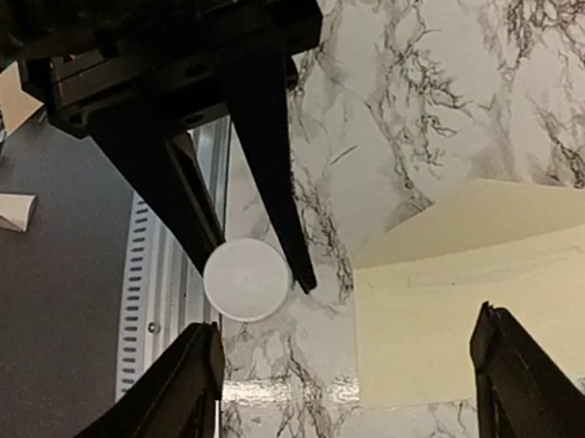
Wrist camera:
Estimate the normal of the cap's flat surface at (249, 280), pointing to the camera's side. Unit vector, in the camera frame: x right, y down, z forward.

x=-0.16, y=-0.19, z=-0.97

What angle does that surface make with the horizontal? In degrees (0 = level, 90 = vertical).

19 degrees

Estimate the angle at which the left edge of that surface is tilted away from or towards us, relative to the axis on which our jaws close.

away by 5 degrees

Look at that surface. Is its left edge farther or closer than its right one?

farther

